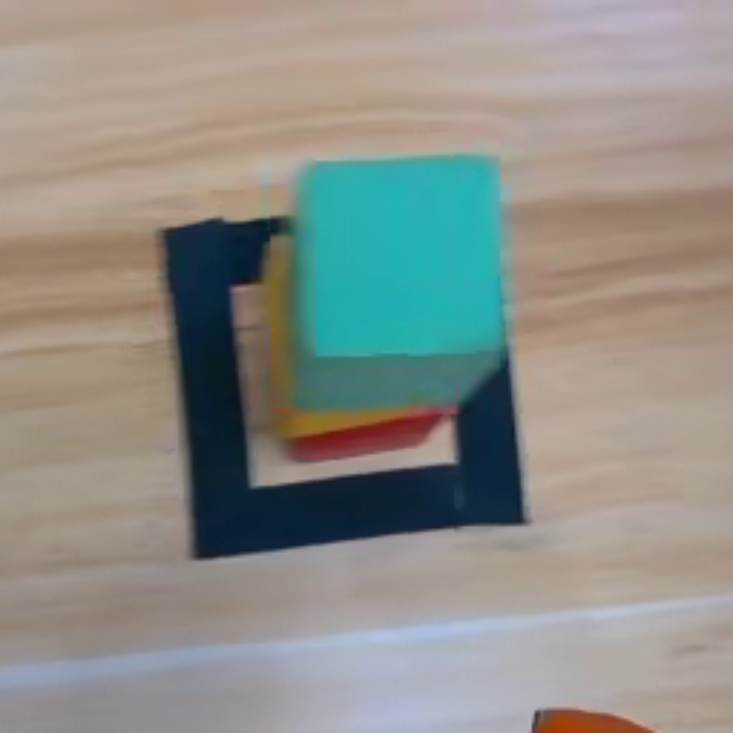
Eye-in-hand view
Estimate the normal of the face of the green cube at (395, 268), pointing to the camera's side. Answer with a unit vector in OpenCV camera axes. (0.15, -0.26, -0.95)
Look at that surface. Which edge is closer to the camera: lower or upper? lower
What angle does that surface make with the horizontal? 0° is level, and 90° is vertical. 2 deg
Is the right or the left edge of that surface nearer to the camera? left
